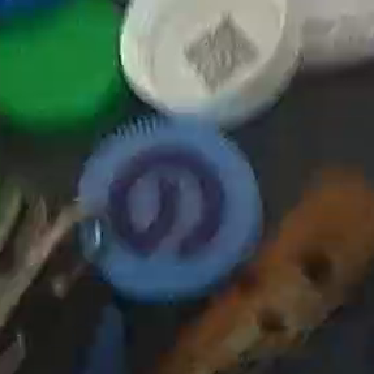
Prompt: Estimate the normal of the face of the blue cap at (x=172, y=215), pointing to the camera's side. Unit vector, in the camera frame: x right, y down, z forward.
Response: [-0.15, -0.30, -0.94]

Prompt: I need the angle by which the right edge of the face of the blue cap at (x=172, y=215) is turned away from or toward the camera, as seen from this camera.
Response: 10° toward.

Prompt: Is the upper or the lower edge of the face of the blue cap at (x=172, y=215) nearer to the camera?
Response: Lower.

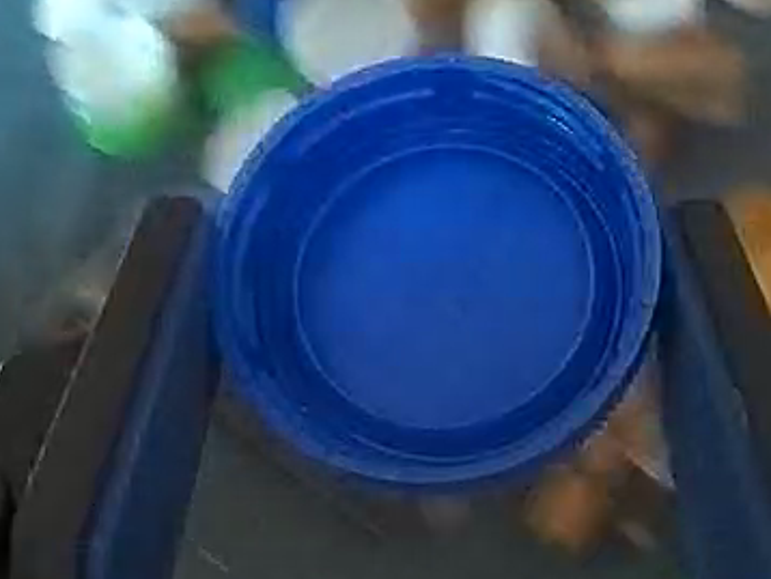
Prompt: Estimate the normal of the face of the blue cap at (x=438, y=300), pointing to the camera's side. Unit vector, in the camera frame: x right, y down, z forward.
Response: [-0.17, -0.30, -0.94]

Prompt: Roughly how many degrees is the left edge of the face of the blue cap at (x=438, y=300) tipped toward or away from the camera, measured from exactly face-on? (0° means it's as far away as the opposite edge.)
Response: 8° away.

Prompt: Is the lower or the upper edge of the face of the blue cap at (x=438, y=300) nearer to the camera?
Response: Lower.

